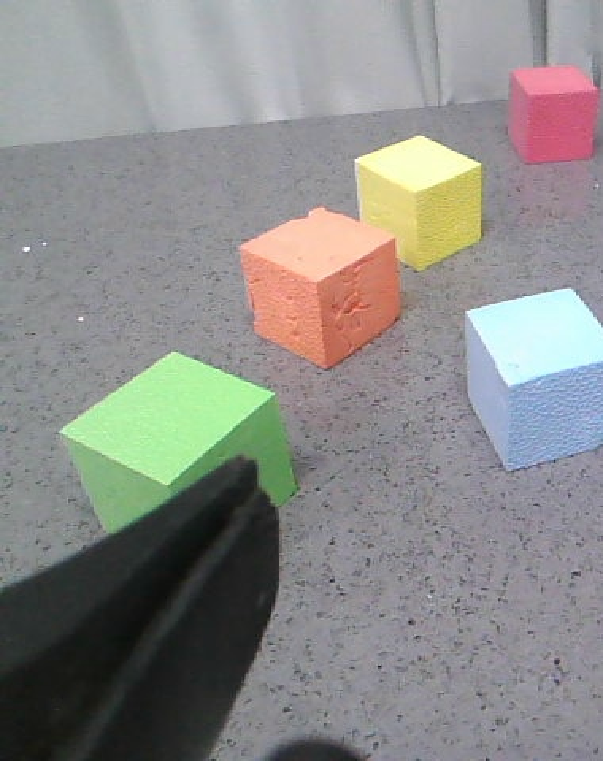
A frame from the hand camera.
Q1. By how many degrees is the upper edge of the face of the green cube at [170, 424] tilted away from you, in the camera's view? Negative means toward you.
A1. 48

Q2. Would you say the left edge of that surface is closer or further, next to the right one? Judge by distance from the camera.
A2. Further.

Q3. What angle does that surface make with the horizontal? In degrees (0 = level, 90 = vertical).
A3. 0°.

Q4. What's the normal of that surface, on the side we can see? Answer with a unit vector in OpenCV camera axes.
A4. [-0.14, -0.76, -0.64]

